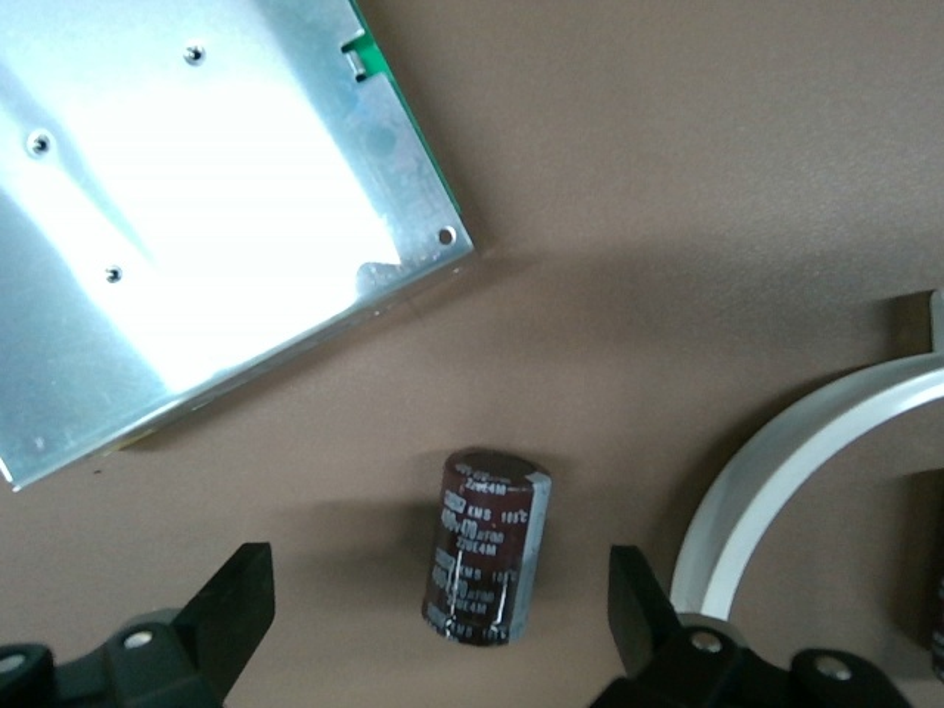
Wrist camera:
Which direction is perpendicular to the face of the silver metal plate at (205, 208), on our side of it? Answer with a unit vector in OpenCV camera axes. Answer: [-0.03, 0.11, -0.99]
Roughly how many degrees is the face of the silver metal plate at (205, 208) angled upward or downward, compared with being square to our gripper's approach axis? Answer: 2 degrees downward.
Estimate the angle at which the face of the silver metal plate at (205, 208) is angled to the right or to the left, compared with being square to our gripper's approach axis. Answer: 1 degree to the left.
